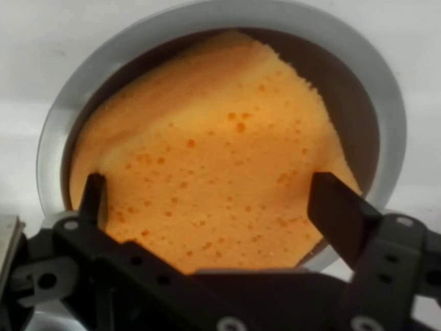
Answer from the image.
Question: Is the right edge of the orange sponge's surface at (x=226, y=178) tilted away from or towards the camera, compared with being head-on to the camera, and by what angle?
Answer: away by 18 deg

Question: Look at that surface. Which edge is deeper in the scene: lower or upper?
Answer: lower

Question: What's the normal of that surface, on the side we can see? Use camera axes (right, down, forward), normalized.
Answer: (0.27, 0.44, -0.86)

